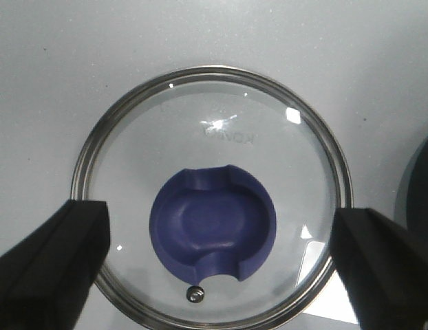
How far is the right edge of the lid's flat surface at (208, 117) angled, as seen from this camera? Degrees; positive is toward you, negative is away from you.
1
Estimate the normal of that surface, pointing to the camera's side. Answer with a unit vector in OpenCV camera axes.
(0.00, 0.07, -1.00)
